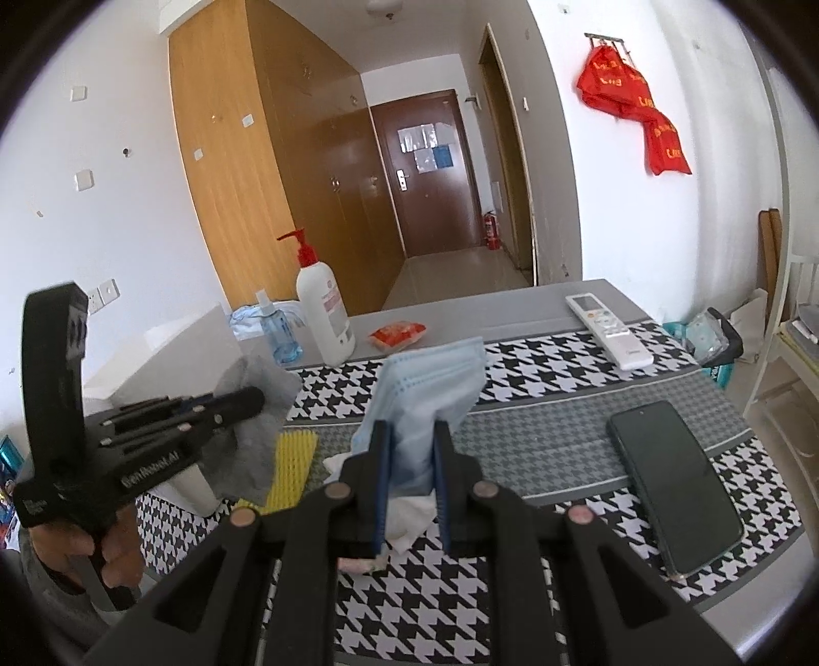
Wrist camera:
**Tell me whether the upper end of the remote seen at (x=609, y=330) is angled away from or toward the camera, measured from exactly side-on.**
Away.

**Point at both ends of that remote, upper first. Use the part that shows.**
(x=570, y=290) and (x=644, y=373)

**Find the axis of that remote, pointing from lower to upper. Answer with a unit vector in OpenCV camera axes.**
x=0.07, y=-0.48, z=0.88

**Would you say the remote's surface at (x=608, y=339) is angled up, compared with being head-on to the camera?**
Yes.

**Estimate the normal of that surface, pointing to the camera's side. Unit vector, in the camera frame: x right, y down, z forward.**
x=-0.23, y=-0.86, z=-0.45

